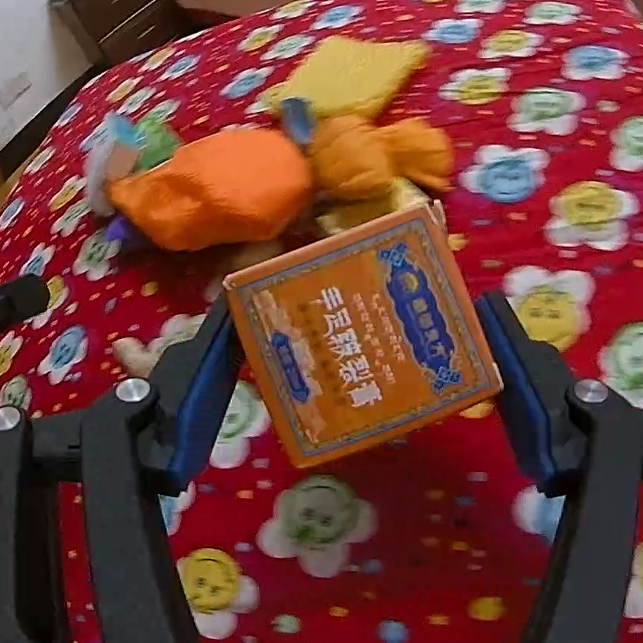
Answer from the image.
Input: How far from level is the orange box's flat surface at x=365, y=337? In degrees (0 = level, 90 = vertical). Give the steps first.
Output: Normal (right, down, forward): [-0.11, 0.00, -0.99]
Up: [-0.35, -0.44, -0.82]
Result: 31°.
